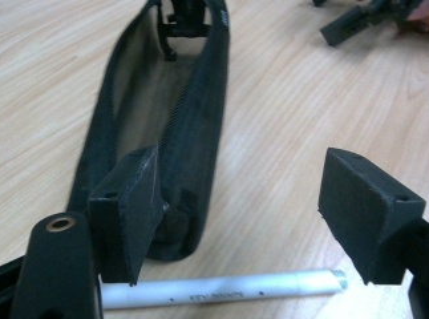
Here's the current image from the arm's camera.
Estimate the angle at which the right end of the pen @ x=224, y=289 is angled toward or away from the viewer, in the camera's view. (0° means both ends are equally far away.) Away from the viewer by 2 degrees
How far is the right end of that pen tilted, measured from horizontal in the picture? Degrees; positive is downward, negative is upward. -4
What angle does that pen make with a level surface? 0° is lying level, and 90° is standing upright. 2 degrees
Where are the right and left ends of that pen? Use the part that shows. x=347, y=279 and x=100, y=298
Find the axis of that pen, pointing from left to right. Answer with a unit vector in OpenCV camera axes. [1.00, -0.06, 0.03]
